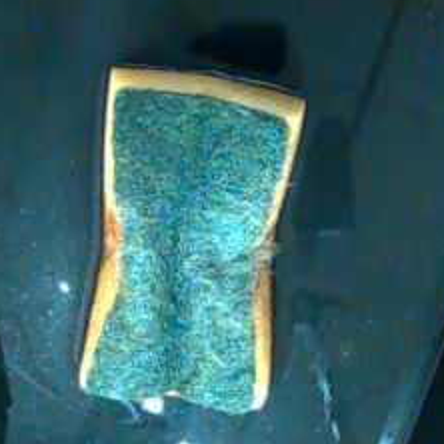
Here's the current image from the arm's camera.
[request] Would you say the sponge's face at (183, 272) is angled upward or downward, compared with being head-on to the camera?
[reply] Down.
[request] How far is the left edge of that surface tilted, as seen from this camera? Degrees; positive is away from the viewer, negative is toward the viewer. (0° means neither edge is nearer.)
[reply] 4
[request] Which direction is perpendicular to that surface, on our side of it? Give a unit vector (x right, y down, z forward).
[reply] x=-0.01, y=0.32, z=-0.95
